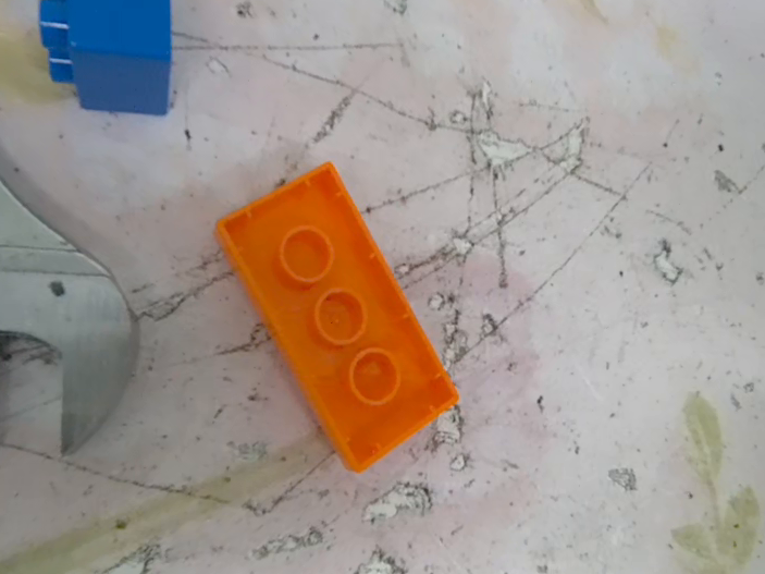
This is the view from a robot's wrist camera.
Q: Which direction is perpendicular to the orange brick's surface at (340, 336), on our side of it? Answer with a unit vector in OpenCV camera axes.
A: x=0.29, y=-0.24, z=-0.93
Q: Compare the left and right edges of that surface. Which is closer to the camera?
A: Left
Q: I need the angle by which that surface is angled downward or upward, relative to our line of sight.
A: 11 deg up
